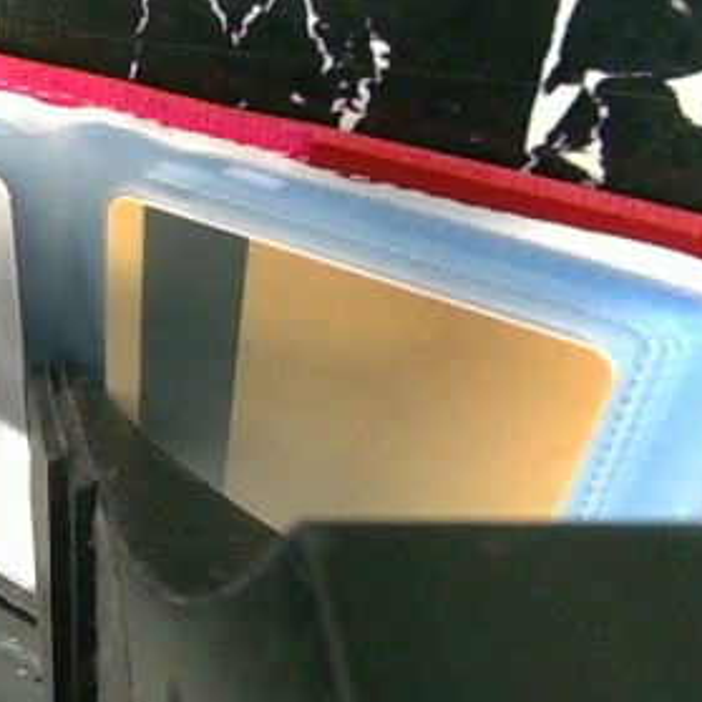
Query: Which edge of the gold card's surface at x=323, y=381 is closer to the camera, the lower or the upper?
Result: upper
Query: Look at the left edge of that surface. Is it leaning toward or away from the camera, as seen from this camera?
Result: away
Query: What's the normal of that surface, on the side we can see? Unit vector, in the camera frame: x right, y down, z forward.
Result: x=-0.34, y=0.54, z=-0.77
